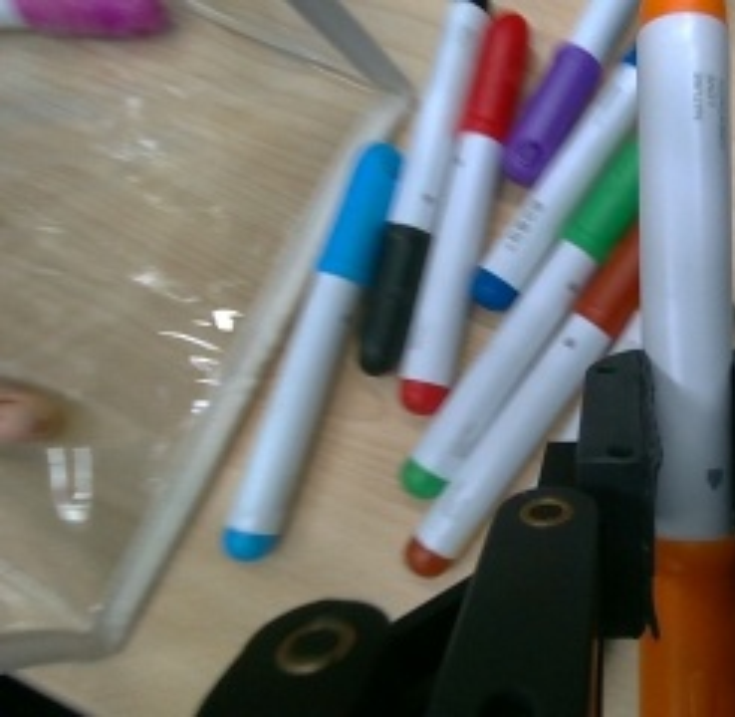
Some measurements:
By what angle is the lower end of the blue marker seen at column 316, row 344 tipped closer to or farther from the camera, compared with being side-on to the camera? 1° farther
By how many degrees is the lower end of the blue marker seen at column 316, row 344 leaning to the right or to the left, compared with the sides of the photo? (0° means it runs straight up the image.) 19° left
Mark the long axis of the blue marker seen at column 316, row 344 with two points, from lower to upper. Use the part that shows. column 242, row 560 and column 386, row 144
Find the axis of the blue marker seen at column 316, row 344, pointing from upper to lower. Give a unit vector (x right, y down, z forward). [-0.30, 0.95, 0.02]
